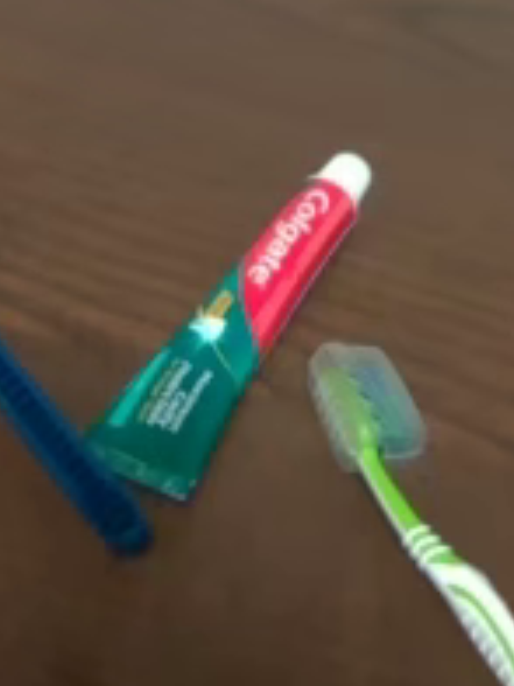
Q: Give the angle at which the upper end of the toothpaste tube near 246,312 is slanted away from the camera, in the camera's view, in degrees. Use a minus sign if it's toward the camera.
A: 38
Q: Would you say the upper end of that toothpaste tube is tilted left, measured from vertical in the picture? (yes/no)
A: No.
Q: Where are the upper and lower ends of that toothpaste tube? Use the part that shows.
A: 361,159 and 122,476
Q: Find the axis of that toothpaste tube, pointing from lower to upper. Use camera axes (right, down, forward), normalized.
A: [0.48, -0.66, 0.58]
